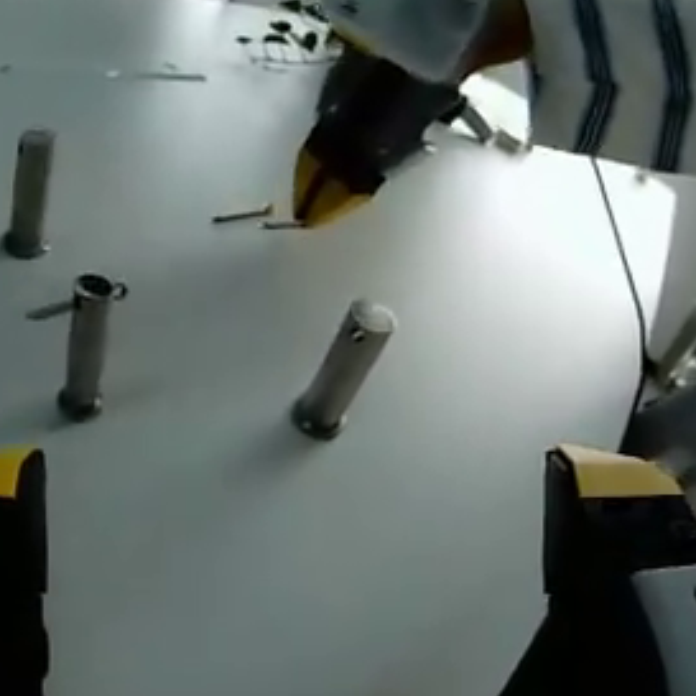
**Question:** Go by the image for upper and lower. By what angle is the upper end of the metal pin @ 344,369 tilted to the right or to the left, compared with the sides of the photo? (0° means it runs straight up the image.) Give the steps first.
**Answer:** Ends: upper 379,305; lower 307,433
Result: 29 deg to the right

